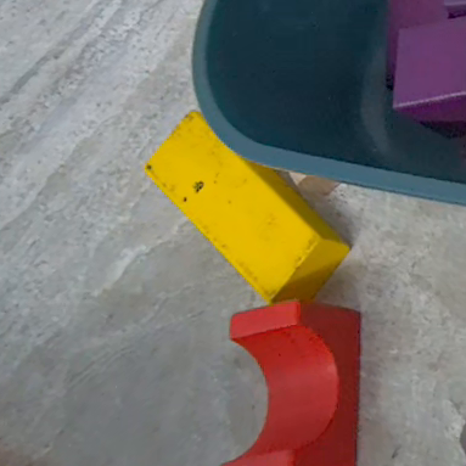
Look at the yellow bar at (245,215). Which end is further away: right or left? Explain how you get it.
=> Ends: left (159,134); right (323,289)
Axis, right to left (right, down, forward): x=-0.48, y=-0.55, z=0.69
Result: the left end
